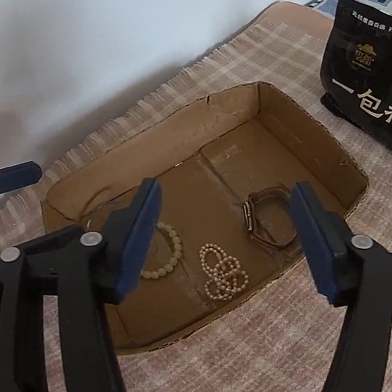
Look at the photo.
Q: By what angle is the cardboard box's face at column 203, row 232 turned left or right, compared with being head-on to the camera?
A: 9° left.
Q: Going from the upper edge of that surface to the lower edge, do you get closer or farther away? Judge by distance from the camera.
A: Closer.
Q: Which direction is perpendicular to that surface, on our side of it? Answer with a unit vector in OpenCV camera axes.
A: x=-0.18, y=-0.42, z=-0.89
